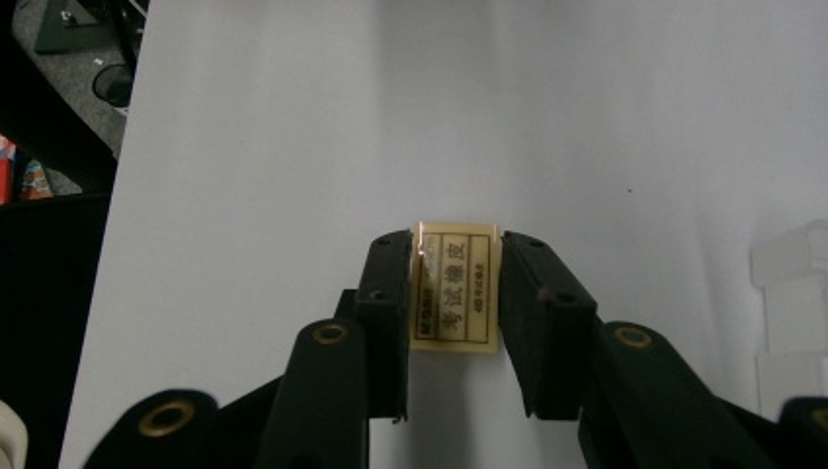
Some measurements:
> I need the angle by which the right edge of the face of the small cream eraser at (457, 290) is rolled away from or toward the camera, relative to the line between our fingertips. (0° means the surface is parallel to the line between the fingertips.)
Toward the camera by 4 degrees.
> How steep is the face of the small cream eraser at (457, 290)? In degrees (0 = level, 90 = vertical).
7 degrees.
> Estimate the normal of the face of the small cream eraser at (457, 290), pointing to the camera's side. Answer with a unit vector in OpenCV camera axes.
(-0.06, -0.19, -0.98)
